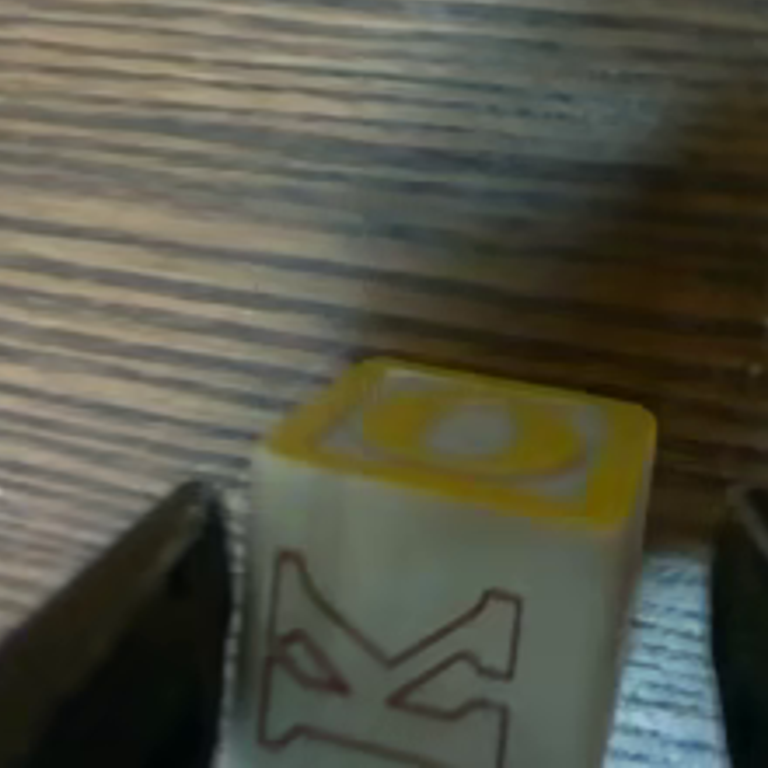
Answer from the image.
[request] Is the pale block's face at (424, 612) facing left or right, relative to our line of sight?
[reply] Left.
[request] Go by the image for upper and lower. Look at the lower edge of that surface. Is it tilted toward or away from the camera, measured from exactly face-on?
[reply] Away.
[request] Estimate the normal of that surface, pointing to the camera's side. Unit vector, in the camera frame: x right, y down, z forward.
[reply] x=-0.27, y=0.25, z=-0.93
